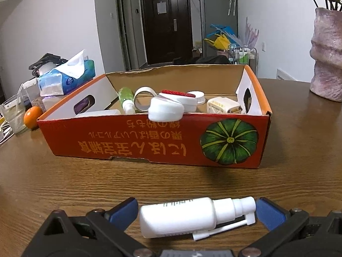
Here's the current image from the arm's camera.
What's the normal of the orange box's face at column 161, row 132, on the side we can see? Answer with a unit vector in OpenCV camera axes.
[-0.23, 0.56, -0.79]
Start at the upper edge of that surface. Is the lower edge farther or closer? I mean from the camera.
Farther.
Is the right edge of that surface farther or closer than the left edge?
Closer.
